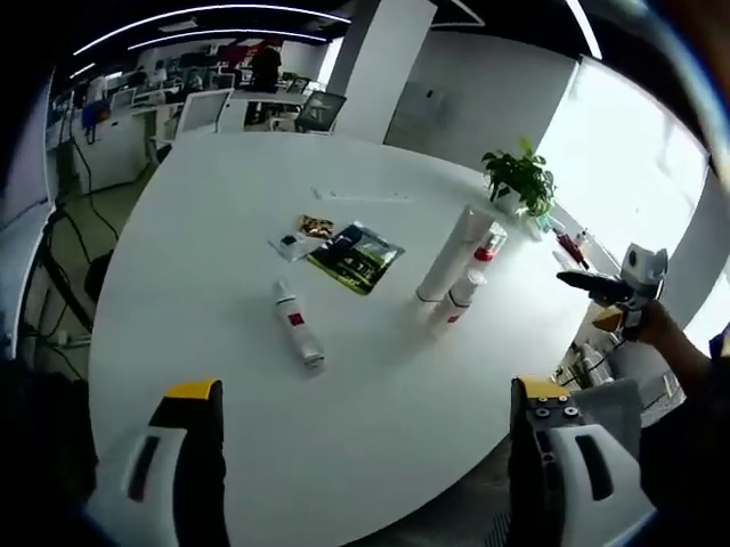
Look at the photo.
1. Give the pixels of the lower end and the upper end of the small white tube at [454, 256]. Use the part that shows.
[424, 302] and [481, 210]
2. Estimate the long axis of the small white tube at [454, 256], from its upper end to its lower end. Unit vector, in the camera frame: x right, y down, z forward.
x=-0.27, y=0.71, z=0.65
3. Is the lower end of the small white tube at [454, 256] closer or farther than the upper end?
farther
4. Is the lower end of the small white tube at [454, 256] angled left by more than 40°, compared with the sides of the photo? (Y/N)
N
